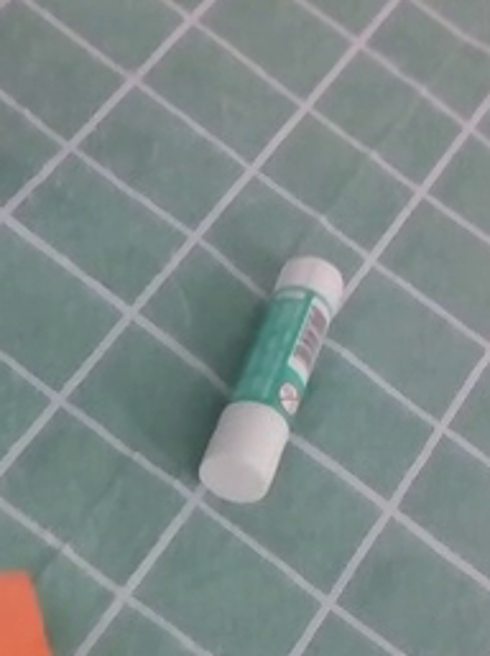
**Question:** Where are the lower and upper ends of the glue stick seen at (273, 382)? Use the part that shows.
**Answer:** (227, 500) and (320, 259)

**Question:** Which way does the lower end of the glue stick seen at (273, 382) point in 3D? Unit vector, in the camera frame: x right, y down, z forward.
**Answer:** (-0.27, 0.68, -0.69)

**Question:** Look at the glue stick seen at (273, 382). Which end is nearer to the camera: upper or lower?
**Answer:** The lower end

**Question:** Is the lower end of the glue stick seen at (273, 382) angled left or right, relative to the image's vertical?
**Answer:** Left

